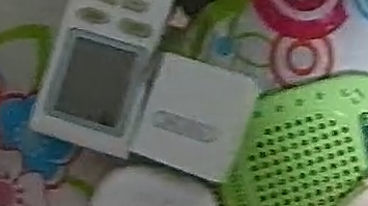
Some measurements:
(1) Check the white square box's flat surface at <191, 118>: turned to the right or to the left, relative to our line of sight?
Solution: to the left
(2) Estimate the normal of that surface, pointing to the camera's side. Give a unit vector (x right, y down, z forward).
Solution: [-0.26, -0.12, -0.96]
